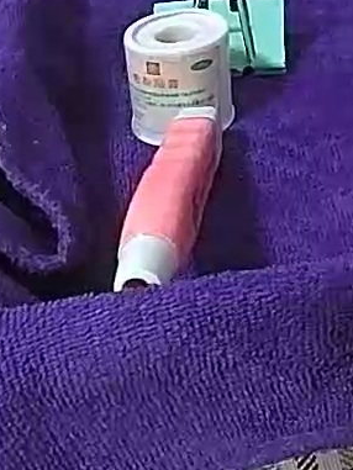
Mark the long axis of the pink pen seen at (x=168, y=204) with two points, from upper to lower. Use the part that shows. (x=203, y=113) and (x=137, y=297)
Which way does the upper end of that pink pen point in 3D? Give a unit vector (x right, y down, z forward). (0.14, -0.49, 0.86)
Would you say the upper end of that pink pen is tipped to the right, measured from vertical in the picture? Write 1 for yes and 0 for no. 1
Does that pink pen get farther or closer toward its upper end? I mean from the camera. farther
